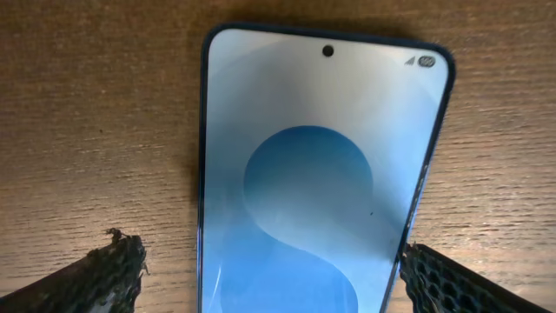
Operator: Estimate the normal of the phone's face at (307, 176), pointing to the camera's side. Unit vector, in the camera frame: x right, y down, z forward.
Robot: x=-0.08, y=0.30, z=-0.95
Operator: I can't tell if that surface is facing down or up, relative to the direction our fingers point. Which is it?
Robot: Up.
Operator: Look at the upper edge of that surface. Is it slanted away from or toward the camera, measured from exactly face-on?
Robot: Toward the camera.
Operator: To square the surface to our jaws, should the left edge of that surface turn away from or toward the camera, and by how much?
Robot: Turn it 5 degrees toward the camera.
